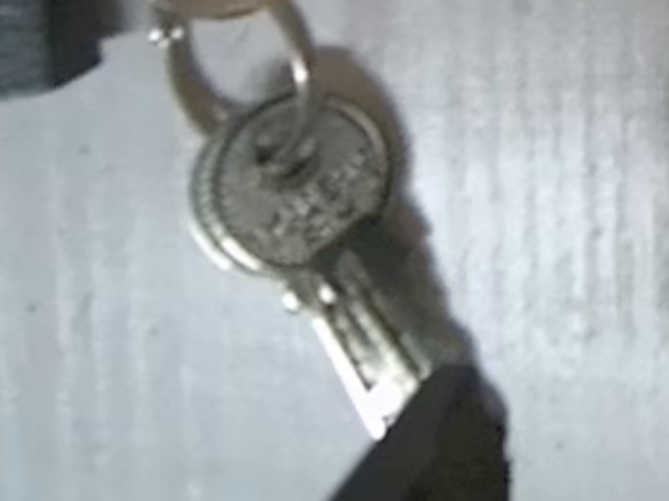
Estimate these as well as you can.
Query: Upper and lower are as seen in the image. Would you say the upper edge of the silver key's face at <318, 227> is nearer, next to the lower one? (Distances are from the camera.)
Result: Yes
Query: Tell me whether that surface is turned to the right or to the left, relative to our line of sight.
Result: Left
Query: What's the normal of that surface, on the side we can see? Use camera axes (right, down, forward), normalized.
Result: (-0.29, 0.43, -0.86)
